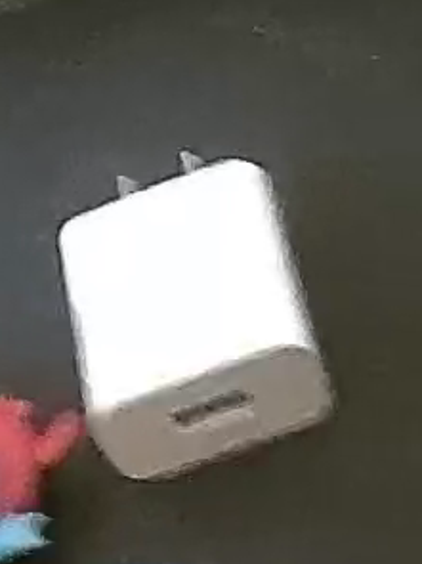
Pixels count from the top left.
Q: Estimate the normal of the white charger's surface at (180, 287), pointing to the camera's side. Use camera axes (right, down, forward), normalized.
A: (-0.31, -0.63, -0.71)
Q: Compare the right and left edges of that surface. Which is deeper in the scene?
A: left
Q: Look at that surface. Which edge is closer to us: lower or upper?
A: lower
